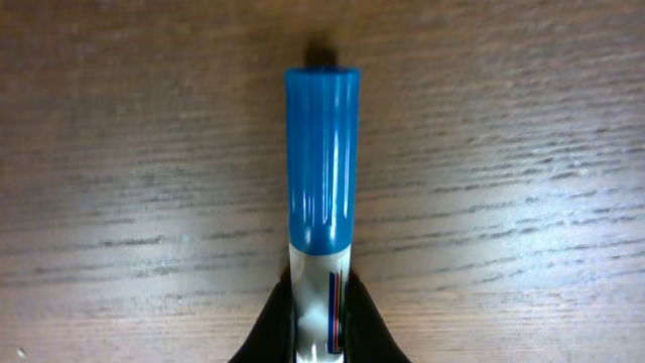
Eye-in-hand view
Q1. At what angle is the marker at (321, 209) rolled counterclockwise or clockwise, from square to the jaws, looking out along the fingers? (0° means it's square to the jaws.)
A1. 0 degrees.

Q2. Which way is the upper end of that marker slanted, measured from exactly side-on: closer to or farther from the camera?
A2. Closer to the camera.

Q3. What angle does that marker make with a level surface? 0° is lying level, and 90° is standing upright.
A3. 5 degrees.

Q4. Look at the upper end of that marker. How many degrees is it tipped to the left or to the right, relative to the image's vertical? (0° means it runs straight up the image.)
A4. To the right by 1 degree.

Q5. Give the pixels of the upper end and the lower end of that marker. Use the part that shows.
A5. (322, 66) and (319, 362)

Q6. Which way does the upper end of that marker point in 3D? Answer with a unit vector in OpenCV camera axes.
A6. [0.01, -0.93, -0.37]

